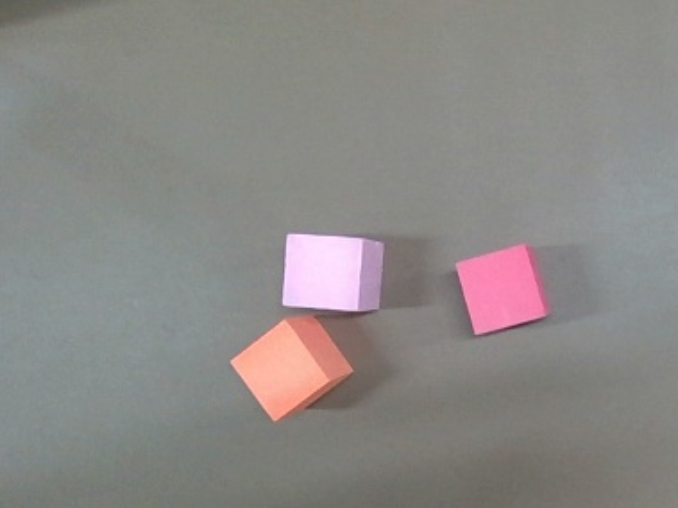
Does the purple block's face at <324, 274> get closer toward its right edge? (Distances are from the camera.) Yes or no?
yes
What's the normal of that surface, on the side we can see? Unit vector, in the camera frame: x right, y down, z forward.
[-0.36, -0.03, -0.93]
